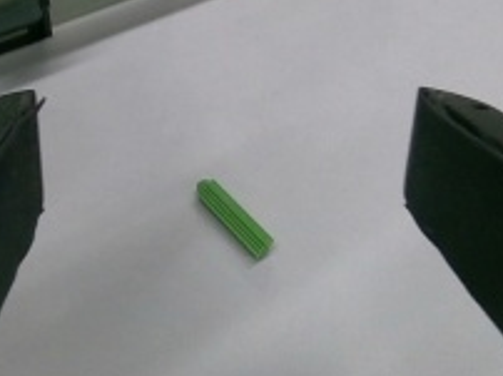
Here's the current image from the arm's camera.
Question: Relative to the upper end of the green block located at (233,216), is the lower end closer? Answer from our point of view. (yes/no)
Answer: Yes

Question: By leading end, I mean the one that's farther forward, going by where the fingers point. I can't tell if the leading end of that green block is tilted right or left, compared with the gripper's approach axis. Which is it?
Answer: Left

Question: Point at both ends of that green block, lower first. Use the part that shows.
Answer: (268,252) and (200,182)

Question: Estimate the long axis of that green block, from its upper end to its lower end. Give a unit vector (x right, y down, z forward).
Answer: (0.70, 0.69, -0.19)

